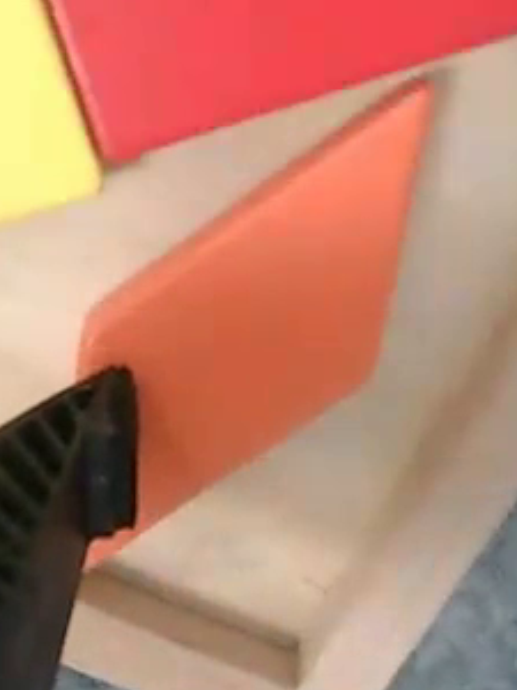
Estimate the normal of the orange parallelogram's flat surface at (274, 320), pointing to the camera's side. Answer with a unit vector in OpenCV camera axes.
(0.12, 0.45, -0.89)
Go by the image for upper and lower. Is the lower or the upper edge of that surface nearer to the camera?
The upper edge.
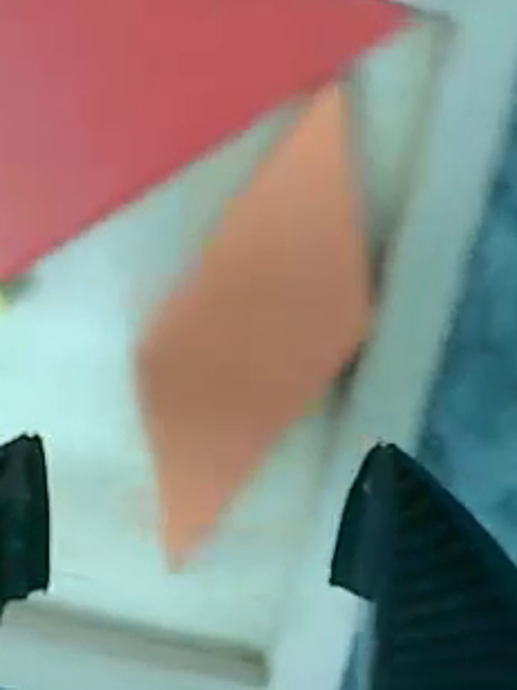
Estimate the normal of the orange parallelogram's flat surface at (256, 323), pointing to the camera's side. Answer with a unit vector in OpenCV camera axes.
(0.09, 0.25, -0.96)
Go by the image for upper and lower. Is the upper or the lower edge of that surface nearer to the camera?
The upper edge.
